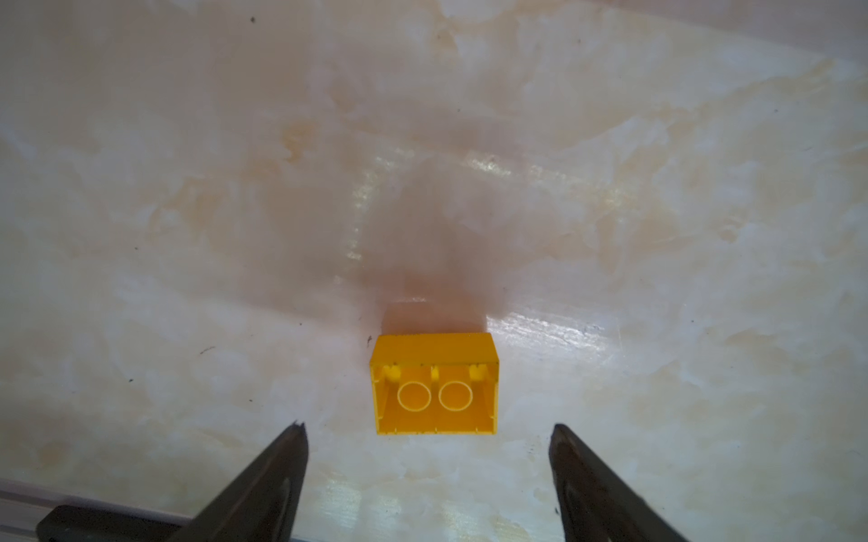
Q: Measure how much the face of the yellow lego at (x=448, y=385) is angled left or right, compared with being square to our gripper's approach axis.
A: 3 degrees left.
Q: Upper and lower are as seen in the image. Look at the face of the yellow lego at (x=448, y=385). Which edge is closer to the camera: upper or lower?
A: The upper edge.
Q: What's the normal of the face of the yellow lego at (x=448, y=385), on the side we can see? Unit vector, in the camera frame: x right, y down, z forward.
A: [-0.02, 0.28, -0.96]
